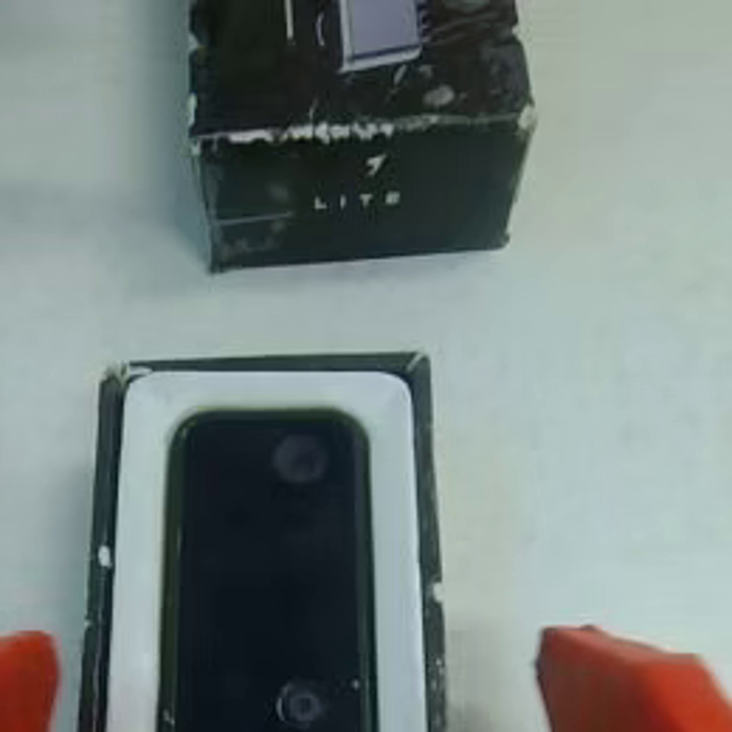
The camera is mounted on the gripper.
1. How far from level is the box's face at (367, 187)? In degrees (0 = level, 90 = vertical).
87°
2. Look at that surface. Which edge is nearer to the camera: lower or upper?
Upper
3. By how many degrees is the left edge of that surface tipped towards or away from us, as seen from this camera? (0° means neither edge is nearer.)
7° towards
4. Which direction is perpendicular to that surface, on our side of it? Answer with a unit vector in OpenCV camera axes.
(0.09, 0.76, -0.64)
